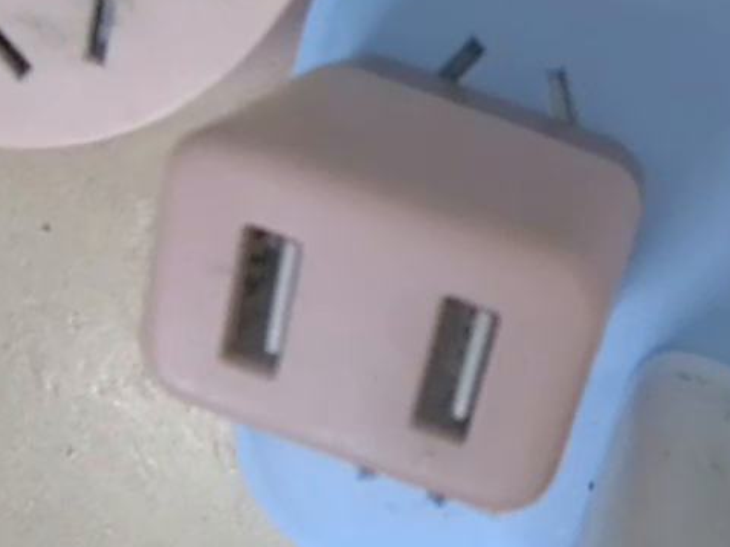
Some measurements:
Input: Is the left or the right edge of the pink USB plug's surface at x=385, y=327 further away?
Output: the left edge
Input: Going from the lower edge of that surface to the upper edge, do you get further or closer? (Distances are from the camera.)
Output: closer
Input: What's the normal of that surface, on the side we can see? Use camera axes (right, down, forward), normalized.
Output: x=-0.28, y=0.23, z=-0.93
